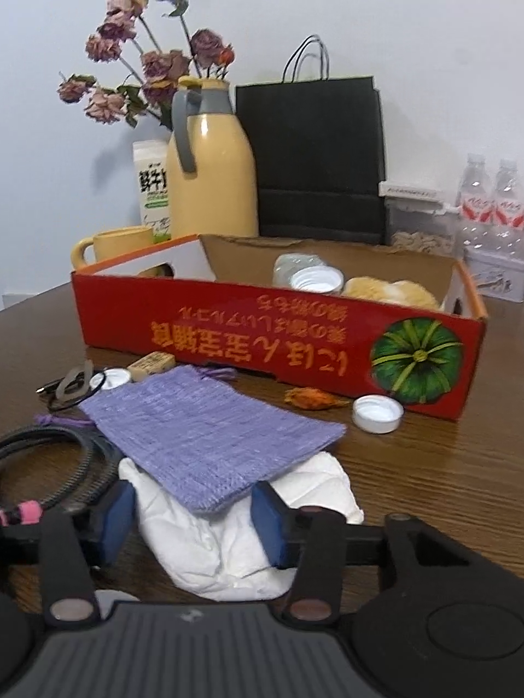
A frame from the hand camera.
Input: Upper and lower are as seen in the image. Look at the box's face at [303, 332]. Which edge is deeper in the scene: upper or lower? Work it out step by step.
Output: Normal (right, down, forward): x=-0.38, y=0.41, z=-0.83
Result: The lower edge.
